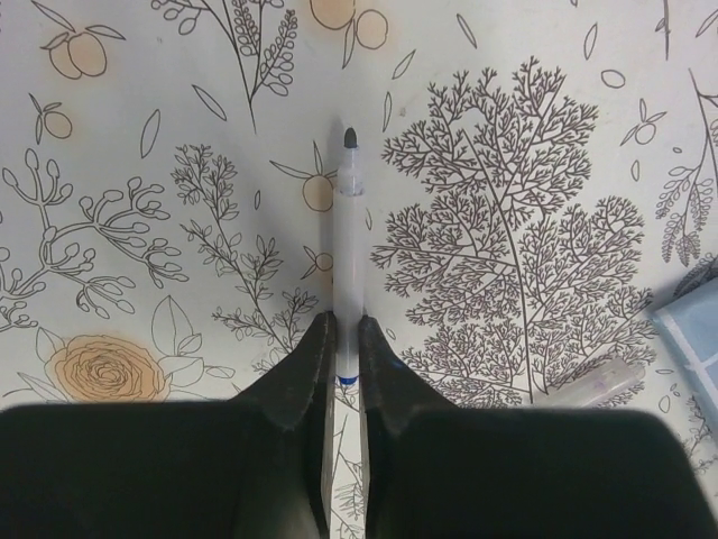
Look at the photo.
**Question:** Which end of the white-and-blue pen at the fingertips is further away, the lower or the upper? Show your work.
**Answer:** Ends: upper (349, 128); lower (348, 384)
Axis, lower to upper (right, down, forward): [0.02, -0.87, -0.50]
Result: the lower end

